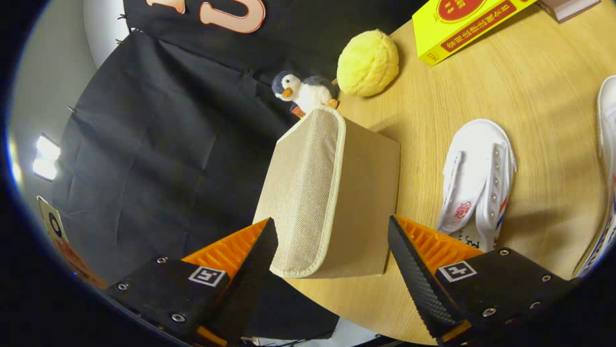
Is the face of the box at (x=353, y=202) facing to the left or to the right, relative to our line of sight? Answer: right
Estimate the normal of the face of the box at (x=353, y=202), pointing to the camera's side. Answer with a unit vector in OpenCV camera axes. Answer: (0.47, -0.15, -0.87)
